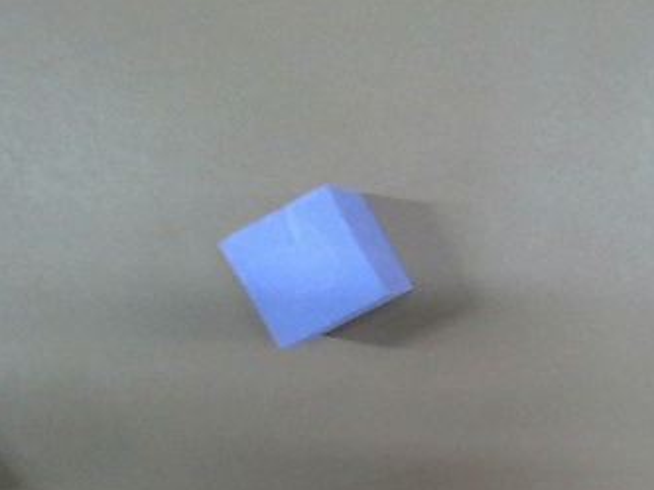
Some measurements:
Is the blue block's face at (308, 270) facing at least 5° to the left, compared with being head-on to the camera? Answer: yes
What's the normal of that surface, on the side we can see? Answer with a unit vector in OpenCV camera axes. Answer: [-0.31, 0.05, -0.95]
